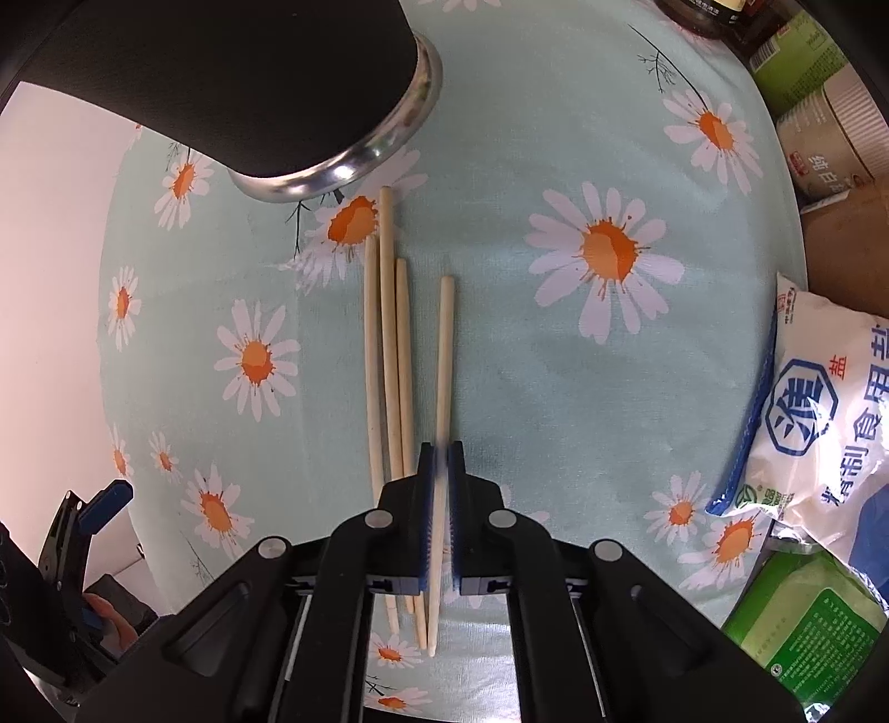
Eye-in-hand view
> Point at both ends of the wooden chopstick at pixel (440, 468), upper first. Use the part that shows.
(448, 276) and (432, 656)
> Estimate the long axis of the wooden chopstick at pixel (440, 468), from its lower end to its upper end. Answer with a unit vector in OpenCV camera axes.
[0.04, -1.00, -0.09]
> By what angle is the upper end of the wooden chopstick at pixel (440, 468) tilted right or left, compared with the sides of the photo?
right by 2 deg
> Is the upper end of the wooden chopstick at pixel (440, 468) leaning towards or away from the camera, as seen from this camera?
towards
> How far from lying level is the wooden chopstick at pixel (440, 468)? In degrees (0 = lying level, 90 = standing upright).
0 deg
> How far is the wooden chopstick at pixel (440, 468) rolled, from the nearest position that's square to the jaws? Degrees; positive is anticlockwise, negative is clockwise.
-2
